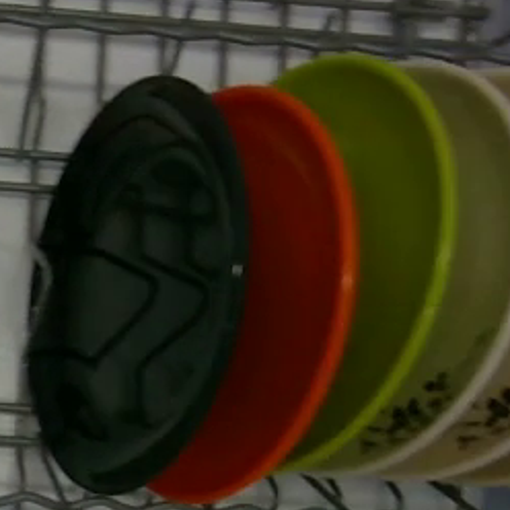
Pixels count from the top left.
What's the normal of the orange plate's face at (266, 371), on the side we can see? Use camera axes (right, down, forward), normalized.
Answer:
x=-0.78, y=-0.22, z=-0.59
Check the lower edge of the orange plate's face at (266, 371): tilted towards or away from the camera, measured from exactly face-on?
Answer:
Towards the camera.
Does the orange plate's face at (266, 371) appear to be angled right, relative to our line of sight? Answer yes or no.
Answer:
No.
